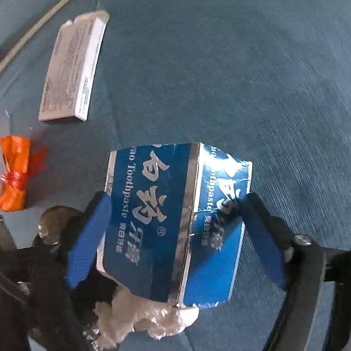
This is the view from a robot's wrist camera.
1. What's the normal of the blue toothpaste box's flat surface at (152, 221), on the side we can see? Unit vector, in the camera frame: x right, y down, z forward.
[-0.47, -0.09, -0.88]
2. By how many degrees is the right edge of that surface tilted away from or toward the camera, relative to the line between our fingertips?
toward by 29°
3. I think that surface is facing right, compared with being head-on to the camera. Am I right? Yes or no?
no
